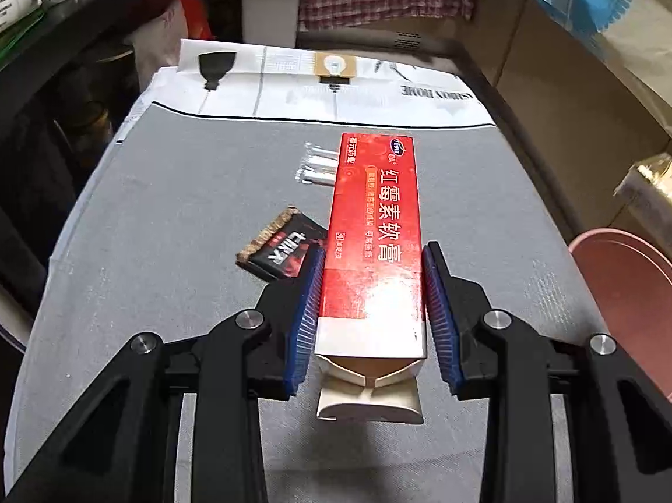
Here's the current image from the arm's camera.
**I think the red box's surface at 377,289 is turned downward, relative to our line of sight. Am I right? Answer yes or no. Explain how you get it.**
Normal (right, down, forward): x=-0.04, y=-0.61, z=-0.79
Result: No.

